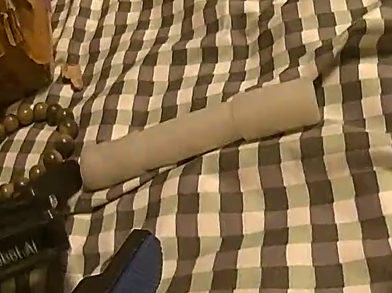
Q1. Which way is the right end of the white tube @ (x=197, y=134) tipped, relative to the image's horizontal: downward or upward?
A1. upward

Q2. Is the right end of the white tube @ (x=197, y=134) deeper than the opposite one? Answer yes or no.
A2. no

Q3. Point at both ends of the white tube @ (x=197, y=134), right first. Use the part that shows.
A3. (x=317, y=95) and (x=79, y=175)

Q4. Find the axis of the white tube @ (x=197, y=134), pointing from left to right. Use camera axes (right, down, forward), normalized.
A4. (0.91, -0.30, -0.28)

